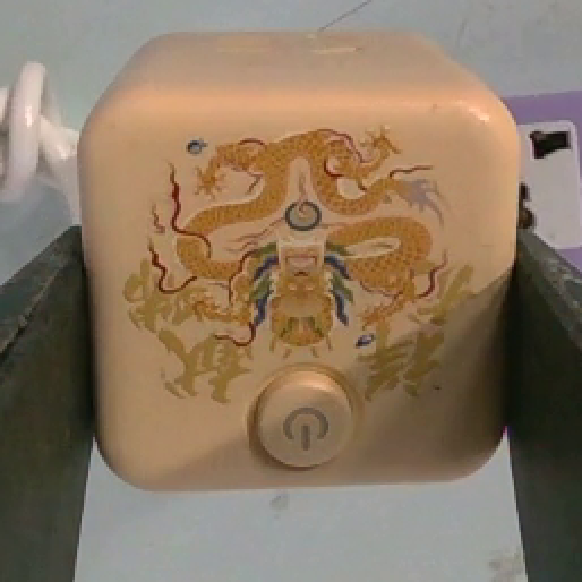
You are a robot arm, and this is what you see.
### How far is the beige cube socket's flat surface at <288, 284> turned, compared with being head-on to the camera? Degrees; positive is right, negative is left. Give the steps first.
Normal (right, down, forward): x=0.04, y=0.36, z=-0.93
Result: 2

